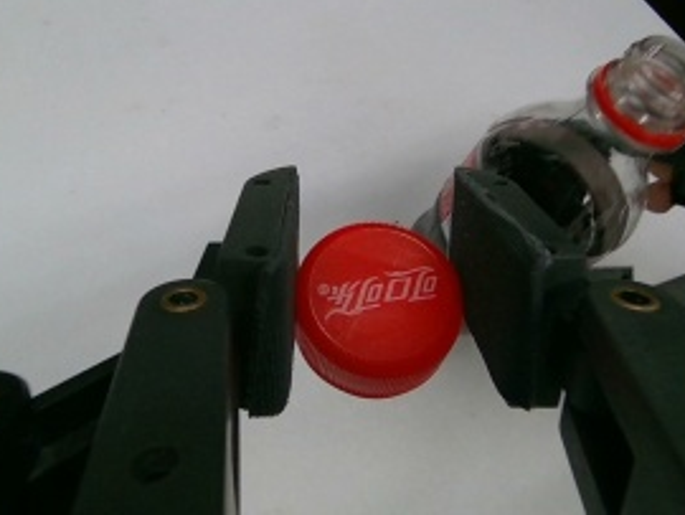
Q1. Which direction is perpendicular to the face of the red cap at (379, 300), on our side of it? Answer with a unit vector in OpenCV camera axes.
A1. x=0.07, y=-0.45, z=-0.89

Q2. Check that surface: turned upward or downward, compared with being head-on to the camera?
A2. up

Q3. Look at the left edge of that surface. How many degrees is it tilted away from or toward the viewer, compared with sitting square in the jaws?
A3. toward by 4°

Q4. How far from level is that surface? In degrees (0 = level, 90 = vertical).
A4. 14°

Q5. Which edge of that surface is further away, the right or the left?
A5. right

